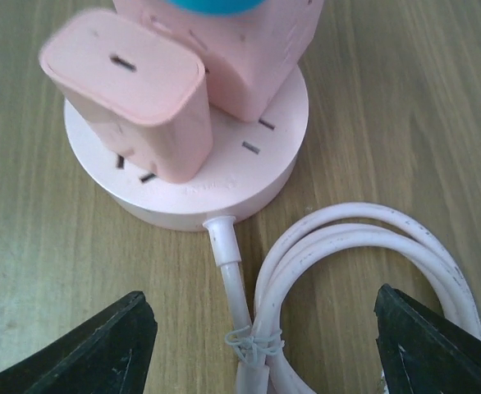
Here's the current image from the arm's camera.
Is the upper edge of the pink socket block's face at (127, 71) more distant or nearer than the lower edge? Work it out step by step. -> Normal (right, down, forward): x=-0.02, y=-0.29, z=-0.96
Result: More distant
